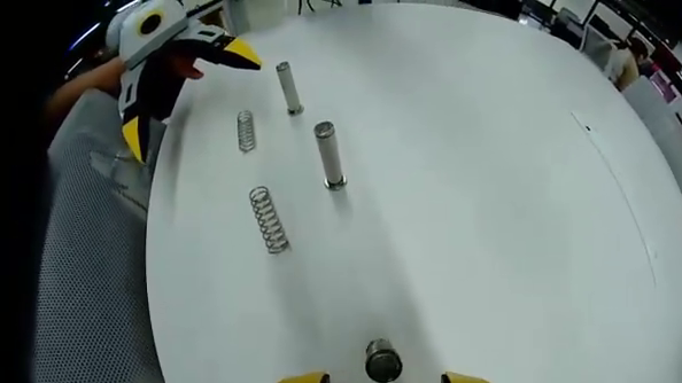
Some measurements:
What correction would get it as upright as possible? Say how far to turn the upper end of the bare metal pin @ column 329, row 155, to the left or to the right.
turn it 1 degree to the left
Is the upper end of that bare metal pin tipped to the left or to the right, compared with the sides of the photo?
to the left
